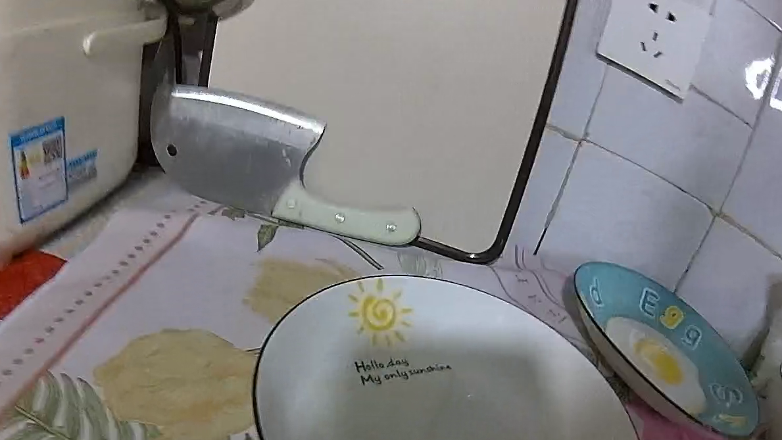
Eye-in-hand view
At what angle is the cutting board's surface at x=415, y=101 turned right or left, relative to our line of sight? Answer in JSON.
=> {"direction": "left", "degrees": 5}
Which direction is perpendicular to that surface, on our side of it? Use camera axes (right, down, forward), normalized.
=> [-0.14, 0.23, -0.96]
